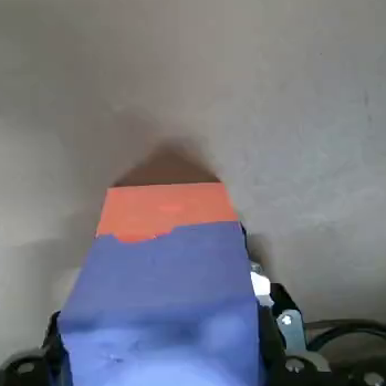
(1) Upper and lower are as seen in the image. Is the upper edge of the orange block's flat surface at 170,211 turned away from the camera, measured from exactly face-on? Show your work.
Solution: Normal (right, down, forward): x=-0.04, y=-0.93, z=-0.36
Result: yes
